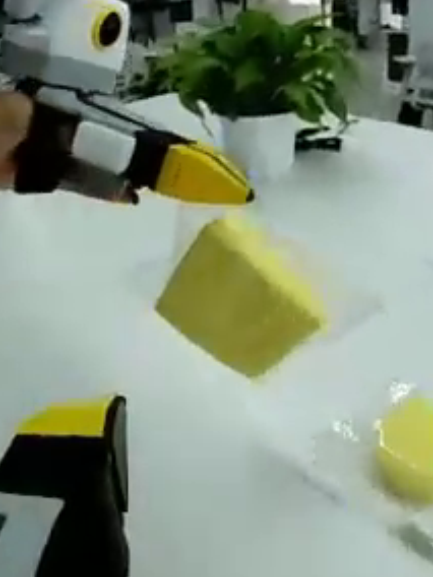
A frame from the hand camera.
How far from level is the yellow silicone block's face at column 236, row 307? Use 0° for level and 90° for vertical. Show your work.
Normal (right, down, forward): [-0.33, 0.32, -0.89]
Up: [-0.13, -0.81, -0.57]
Result: 73°
